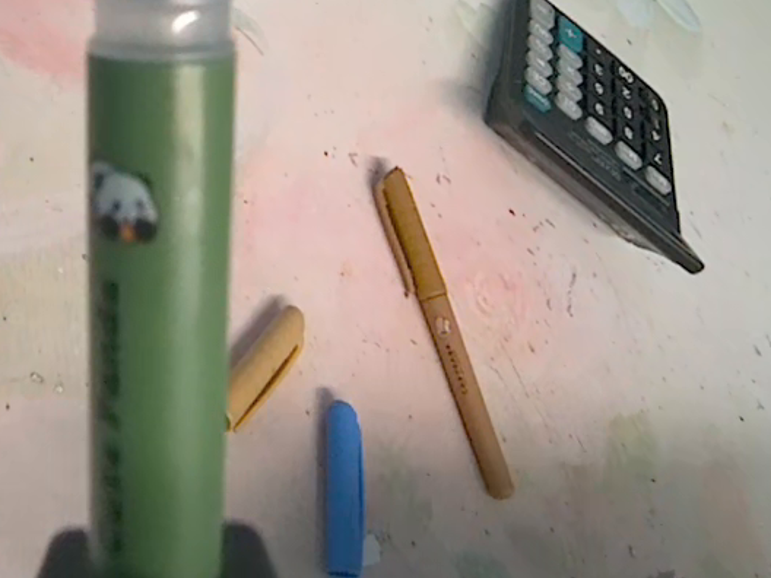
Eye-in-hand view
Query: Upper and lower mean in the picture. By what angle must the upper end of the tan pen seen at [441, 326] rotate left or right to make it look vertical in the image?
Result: turn it right by 20°
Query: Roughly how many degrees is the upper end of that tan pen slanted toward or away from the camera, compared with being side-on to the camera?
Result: away from the camera by 1°
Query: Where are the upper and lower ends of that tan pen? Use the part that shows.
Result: [384, 172] and [505, 498]
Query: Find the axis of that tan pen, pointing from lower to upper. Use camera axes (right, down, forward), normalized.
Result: (-0.34, -0.94, 0.06)
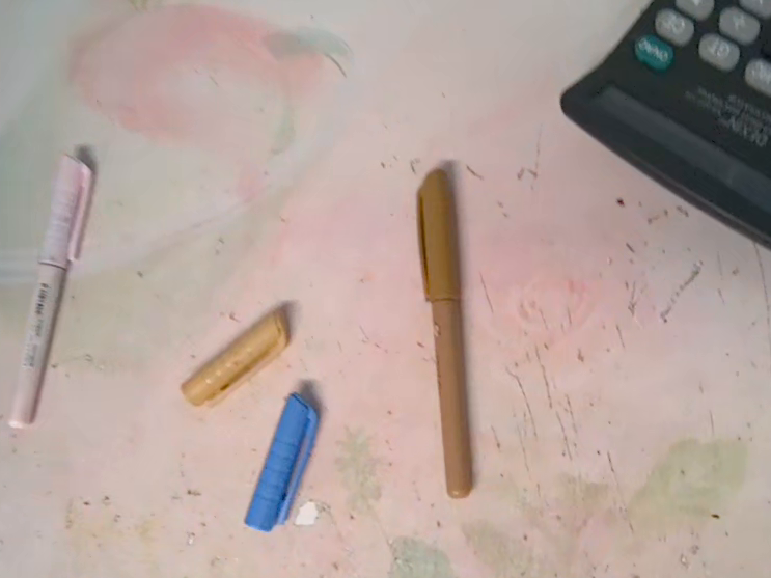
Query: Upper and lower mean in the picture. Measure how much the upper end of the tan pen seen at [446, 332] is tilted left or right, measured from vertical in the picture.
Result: left by 5°
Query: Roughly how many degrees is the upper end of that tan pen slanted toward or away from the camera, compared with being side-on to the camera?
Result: away from the camera by 14°
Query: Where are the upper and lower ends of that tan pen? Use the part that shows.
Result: [431, 168] and [462, 497]
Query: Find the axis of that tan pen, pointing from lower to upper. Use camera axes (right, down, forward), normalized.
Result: (-0.07, -0.95, 0.30)
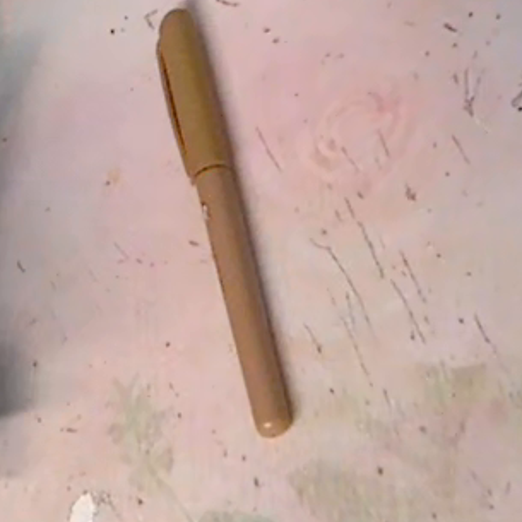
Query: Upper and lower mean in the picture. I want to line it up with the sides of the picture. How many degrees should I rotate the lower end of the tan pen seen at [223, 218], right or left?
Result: turn it left by 15°
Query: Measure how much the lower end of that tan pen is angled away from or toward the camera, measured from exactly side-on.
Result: toward the camera by 23°
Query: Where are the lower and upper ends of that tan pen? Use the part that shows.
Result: [280, 434] and [169, 9]
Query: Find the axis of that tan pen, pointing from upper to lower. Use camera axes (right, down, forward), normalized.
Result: (0.25, 0.90, -0.35)
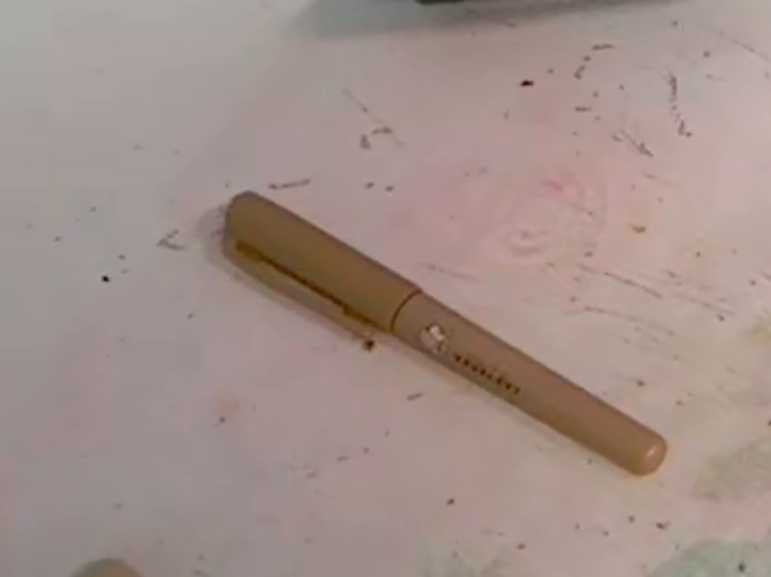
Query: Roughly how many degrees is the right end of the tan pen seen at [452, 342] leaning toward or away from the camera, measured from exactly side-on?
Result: toward the camera by 24°
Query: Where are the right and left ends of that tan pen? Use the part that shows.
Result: [661, 462] and [223, 210]
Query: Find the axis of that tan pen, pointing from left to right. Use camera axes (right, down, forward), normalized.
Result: (0.75, 0.48, -0.45)
